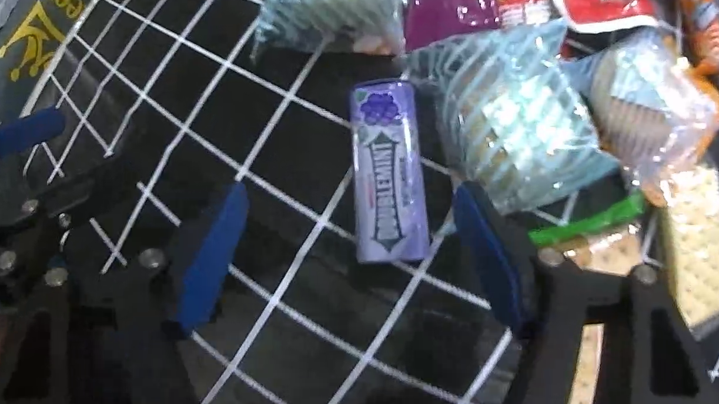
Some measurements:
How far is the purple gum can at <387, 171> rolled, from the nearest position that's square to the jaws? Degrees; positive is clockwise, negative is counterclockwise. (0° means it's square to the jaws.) -3
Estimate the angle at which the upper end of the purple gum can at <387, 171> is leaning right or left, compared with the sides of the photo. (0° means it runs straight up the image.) left by 4°
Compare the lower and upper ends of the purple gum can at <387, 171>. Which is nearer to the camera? the lower end
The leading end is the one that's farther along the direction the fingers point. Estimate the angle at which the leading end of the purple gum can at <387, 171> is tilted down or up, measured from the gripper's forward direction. up by 50°
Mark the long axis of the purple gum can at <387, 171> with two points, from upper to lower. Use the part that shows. <380, 80> and <392, 262>
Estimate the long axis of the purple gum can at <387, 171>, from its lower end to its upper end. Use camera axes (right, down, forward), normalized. x=-0.04, y=-0.99, z=0.12
